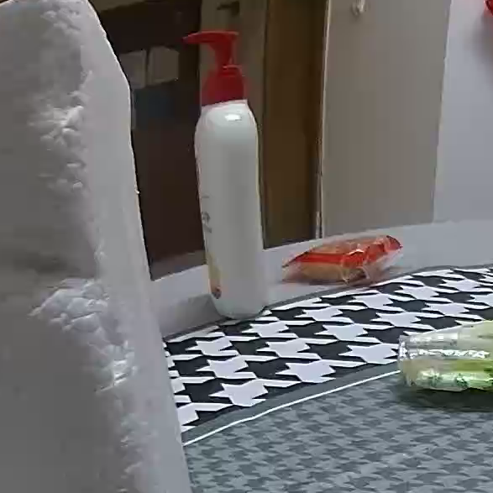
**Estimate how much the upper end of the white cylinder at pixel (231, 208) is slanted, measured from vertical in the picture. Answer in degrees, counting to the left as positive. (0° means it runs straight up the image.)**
3

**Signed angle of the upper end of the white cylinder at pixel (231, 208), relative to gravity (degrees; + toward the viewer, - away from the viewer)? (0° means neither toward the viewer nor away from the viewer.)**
-3

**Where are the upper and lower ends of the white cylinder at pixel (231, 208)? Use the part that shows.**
(229, 100) and (240, 318)

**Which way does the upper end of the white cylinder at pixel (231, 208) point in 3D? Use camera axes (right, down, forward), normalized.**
(-0.11, -0.98, -0.19)

